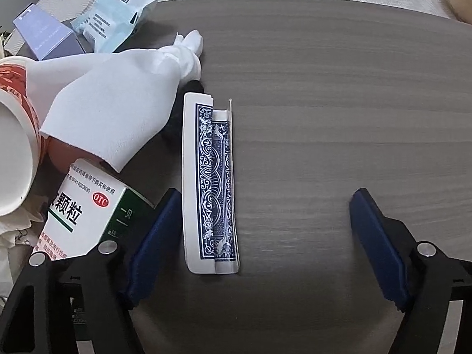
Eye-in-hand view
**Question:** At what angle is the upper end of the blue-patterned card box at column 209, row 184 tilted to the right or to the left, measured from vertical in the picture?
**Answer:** left by 3°

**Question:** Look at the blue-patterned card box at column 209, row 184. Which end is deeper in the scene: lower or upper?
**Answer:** upper

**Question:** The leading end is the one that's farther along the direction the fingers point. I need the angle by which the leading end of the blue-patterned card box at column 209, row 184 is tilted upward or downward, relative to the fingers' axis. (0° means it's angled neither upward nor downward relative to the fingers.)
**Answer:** up by 51°

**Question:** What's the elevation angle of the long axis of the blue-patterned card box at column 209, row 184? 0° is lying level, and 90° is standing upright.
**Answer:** 8°

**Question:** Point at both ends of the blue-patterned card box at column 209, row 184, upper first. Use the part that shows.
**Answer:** column 207, row 92 and column 215, row 275

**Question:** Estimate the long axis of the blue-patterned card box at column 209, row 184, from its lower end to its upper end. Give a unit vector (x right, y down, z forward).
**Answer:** (-0.06, -0.96, 0.26)

